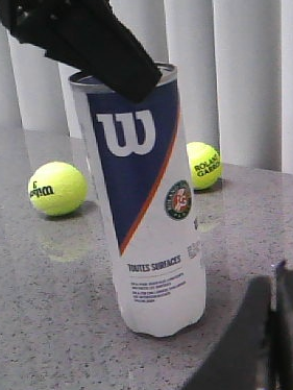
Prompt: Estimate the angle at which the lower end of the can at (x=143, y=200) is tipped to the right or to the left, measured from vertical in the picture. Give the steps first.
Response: Ends: lower (x=169, y=334); upper (x=116, y=67)
Result: 11 degrees right.

